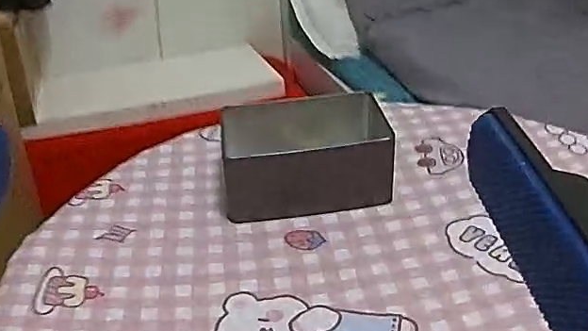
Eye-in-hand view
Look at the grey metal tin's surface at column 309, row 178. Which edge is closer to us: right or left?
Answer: left
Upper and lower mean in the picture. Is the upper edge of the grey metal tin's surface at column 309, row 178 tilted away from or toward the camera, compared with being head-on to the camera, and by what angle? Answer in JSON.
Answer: {"direction": "toward", "degrees": 34}
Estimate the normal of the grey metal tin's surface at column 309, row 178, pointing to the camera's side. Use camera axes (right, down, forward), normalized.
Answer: (0.14, 0.53, -0.83)
